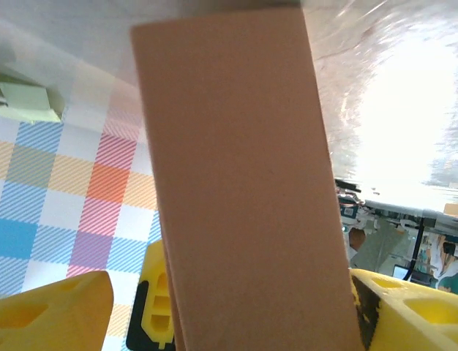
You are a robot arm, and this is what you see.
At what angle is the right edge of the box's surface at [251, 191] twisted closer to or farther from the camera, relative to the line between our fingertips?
Farther by 1 degree
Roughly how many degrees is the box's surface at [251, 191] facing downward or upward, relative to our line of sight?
Down by 4 degrees
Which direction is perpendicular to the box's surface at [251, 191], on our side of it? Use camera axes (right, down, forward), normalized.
(0.03, 0.01, -1.00)
